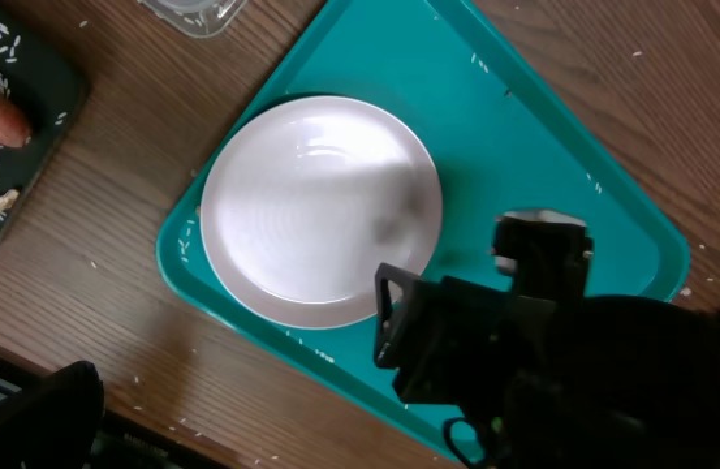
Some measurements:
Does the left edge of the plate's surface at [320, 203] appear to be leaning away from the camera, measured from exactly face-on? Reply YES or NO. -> NO
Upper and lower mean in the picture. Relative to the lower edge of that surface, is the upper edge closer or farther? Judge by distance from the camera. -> Closer
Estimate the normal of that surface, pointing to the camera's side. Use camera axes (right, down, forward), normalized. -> x=0.23, y=0.34, z=-0.91
